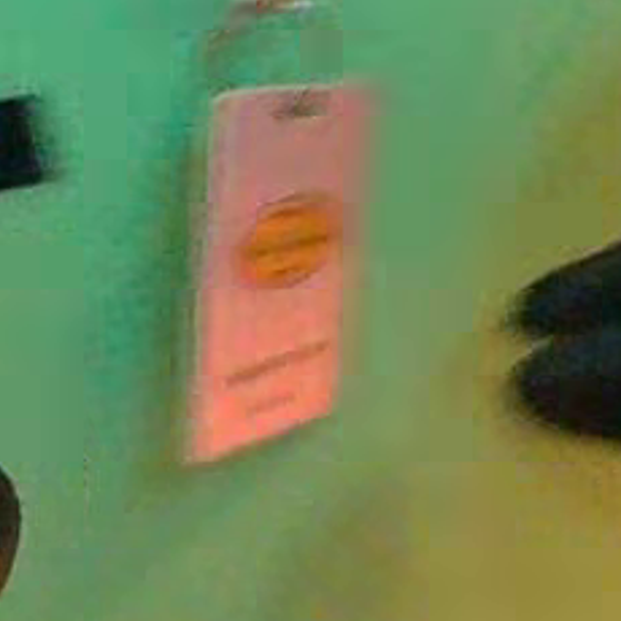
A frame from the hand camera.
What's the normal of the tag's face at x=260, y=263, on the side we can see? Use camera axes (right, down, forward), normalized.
x=0.56, y=0.37, z=-0.74

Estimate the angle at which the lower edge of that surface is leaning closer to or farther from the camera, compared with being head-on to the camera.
23 degrees farther

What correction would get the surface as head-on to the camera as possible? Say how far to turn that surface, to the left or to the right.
turn it 34 degrees left

